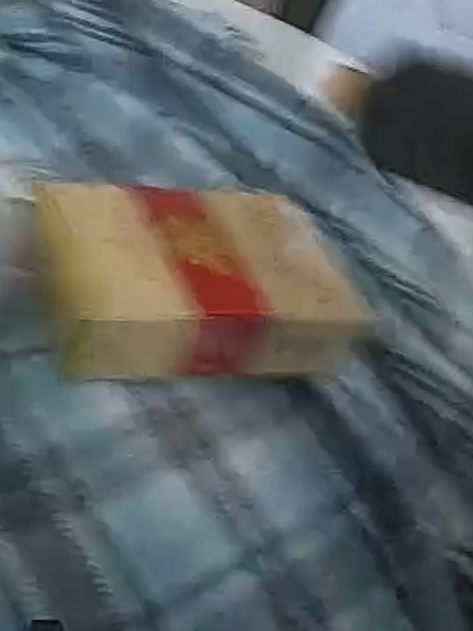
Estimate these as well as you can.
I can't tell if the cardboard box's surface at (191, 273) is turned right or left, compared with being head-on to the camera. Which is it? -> Right
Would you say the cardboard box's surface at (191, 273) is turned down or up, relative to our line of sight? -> Up
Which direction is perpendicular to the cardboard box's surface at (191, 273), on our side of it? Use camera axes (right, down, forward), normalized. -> (0.39, -0.71, -0.59)
